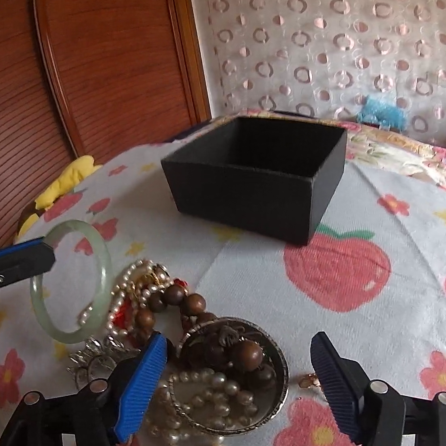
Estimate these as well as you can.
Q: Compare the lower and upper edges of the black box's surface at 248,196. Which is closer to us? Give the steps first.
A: Normal (right, down, forward): [-0.54, 0.59, -0.60]
Result: the upper edge
